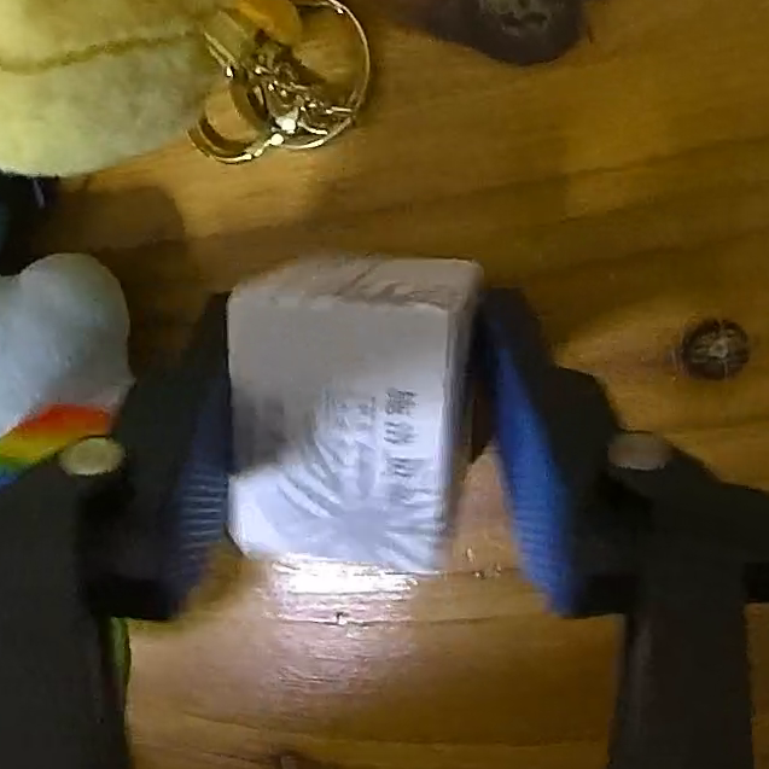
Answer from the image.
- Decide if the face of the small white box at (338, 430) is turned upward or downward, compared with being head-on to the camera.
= Downward
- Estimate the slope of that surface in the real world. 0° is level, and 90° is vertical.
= 5°
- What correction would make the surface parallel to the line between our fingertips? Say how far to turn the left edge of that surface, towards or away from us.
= Turn it 14° towards us
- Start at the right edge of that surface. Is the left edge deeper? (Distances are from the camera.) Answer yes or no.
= Yes
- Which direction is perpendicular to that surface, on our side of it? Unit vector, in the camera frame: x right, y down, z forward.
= x=-0.22, y=0.28, z=-0.94
